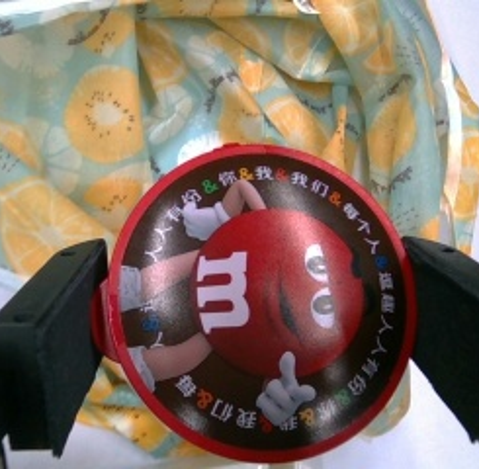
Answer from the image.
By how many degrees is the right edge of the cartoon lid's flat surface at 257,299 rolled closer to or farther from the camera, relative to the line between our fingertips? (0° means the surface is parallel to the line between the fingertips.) Farther from the camera by 3°
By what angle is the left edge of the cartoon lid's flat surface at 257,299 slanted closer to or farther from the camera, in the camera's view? Closer to the camera by 9°
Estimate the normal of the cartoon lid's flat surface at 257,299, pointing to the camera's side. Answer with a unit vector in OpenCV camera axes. (0.11, -0.08, -0.99)
